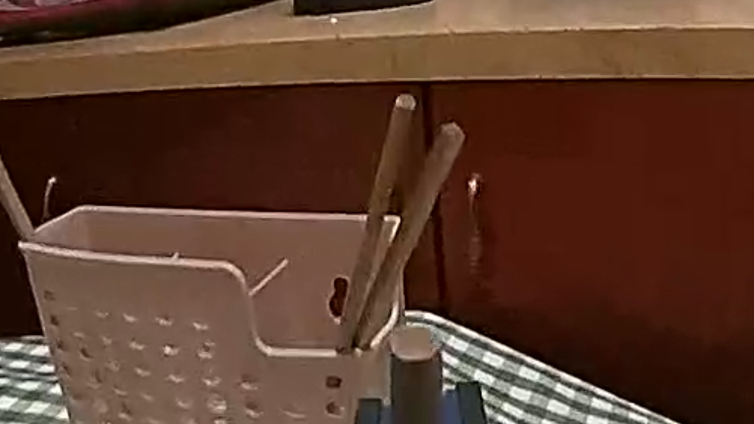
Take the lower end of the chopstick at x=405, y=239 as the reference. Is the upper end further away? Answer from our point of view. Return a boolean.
false
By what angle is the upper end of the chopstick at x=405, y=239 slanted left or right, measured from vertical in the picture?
24° right
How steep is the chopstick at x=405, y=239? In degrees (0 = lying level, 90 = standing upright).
55°
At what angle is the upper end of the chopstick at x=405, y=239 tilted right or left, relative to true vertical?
23° right
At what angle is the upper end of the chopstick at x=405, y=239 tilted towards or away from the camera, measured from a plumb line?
30° towards
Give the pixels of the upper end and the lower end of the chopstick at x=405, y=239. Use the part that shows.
x=457, y=124 and x=353, y=353
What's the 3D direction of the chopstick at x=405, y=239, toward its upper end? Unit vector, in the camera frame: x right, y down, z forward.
x=0.27, y=-0.66, z=-0.71
